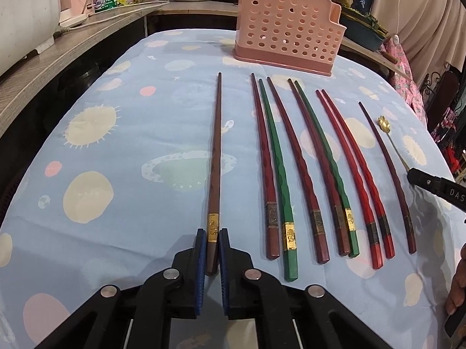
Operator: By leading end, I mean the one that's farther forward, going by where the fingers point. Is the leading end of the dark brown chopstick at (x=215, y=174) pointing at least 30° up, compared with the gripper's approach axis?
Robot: yep
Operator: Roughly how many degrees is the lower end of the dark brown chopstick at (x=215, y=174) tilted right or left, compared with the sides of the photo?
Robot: 2° left
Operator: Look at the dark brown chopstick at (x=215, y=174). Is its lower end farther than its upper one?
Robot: nope
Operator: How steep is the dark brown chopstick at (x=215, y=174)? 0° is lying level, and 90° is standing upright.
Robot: 0°
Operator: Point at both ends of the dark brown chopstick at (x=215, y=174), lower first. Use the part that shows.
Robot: (x=210, y=275) and (x=219, y=72)
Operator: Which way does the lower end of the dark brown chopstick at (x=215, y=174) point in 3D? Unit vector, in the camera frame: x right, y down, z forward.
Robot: x=0.02, y=0.80, z=-0.59
